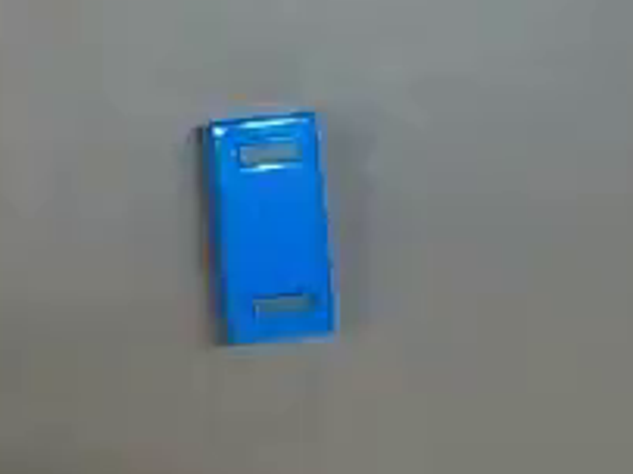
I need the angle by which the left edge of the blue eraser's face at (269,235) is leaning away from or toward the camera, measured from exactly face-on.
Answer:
7 deg toward
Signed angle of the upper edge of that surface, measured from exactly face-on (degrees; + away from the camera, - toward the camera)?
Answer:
-4
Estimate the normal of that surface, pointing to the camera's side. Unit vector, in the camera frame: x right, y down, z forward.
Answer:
[0.16, 0.07, -0.98]
